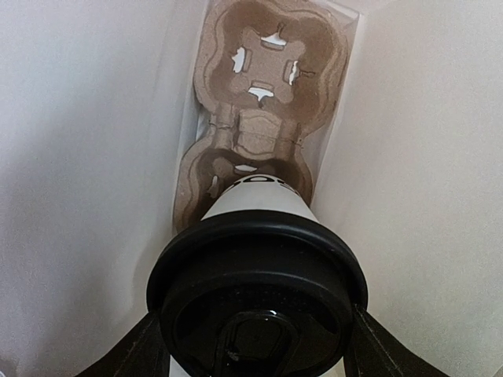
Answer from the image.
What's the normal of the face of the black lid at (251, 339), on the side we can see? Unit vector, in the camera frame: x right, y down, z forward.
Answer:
[-0.02, 0.26, -0.96]
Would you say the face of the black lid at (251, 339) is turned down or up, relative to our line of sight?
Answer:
down
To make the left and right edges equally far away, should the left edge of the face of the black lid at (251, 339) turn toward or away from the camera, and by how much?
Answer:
turn it toward the camera by 2 degrees
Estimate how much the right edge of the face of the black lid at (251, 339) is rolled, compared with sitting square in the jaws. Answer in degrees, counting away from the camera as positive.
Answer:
-1
